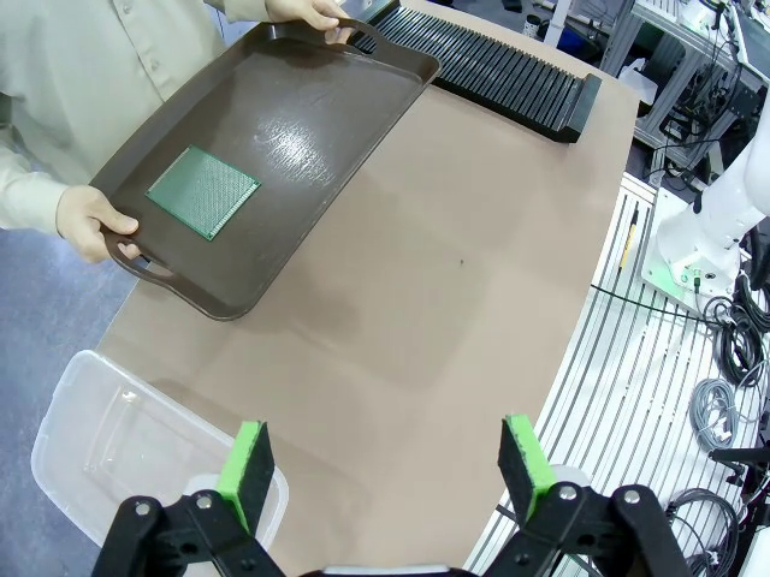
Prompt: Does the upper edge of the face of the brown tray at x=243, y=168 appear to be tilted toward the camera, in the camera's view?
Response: nope

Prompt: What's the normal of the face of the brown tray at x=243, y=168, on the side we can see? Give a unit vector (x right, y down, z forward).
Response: [-0.02, -0.37, -0.93]

